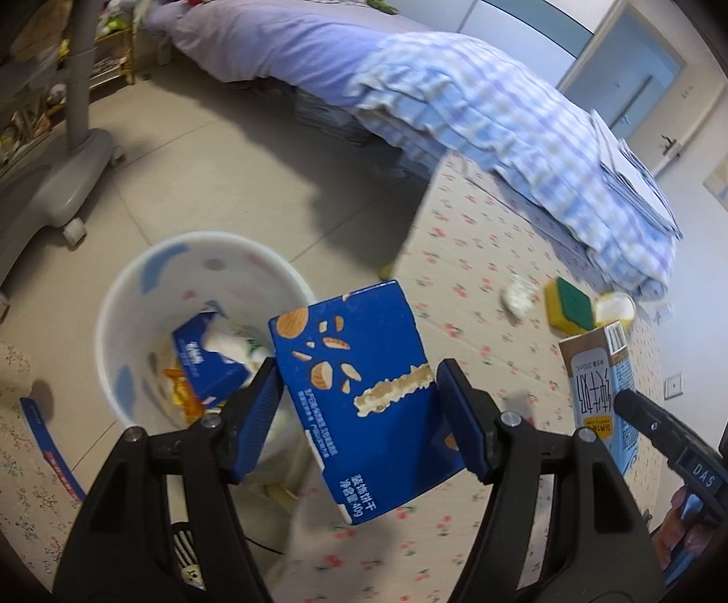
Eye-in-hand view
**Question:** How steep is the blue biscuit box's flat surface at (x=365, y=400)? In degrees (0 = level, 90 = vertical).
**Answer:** 9 degrees

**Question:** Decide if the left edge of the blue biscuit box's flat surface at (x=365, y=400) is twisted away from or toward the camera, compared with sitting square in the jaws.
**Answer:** toward the camera

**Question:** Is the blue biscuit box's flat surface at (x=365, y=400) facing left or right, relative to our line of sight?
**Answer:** right

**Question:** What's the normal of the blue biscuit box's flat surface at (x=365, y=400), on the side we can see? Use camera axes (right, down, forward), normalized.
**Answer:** [0.19, -0.35, -0.92]

